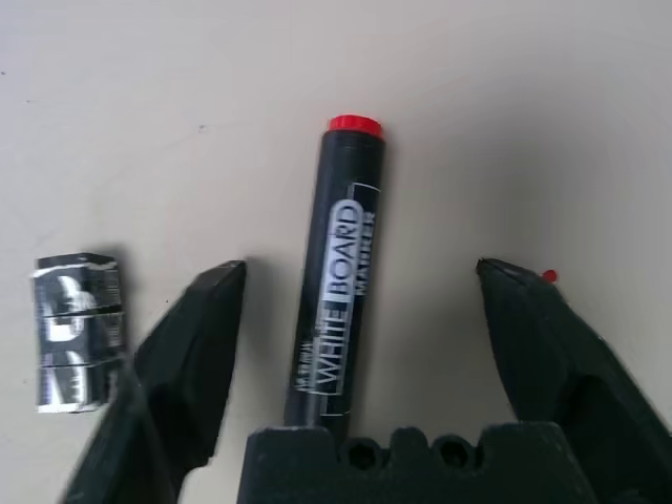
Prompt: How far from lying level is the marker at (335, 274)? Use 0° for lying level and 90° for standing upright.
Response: 2 deg.

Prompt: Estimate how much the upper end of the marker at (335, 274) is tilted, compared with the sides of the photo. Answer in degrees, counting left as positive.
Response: -8

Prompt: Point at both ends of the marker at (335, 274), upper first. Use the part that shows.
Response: (357, 115) and (312, 437)

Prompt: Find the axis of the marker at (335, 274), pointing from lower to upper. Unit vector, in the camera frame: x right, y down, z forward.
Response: x=0.14, y=-0.99, z=0.04

